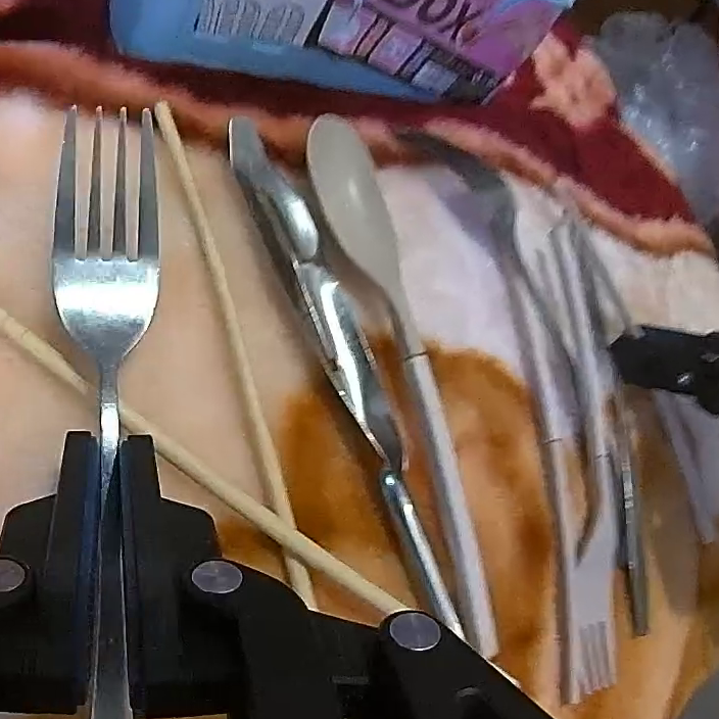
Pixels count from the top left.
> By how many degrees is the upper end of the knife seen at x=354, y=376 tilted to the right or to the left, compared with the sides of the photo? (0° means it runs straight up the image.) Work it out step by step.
Ends: upper x=233, y=117; lower x=448, y=642
Result: 22° left
